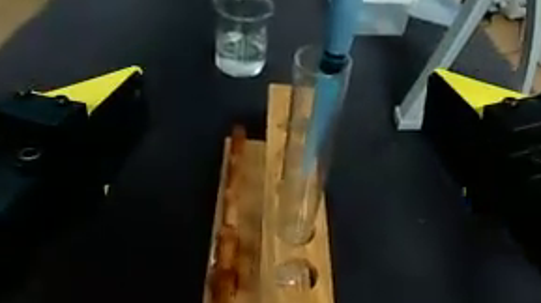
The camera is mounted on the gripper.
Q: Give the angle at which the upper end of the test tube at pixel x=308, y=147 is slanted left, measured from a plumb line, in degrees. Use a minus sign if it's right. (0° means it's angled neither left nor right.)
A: 2
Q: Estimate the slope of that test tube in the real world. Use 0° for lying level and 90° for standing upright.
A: 88 degrees
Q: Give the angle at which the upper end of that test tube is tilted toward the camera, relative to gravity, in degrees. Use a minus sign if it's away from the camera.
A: 0
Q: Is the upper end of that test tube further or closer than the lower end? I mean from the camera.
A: Closer
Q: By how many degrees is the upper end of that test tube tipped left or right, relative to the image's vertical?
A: 10 degrees right
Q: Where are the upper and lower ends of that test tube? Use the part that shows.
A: x=324, y=47 and x=290, y=244
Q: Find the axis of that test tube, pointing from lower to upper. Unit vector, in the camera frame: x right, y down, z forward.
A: [0.06, -0.67, -0.74]
